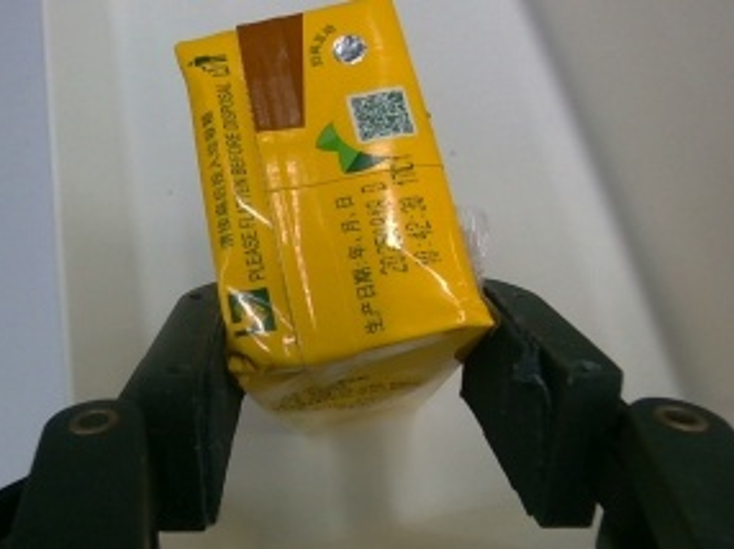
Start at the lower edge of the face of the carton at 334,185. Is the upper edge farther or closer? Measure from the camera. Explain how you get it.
Normal (right, down, forward): (-0.05, -0.29, -0.96)
Result: farther
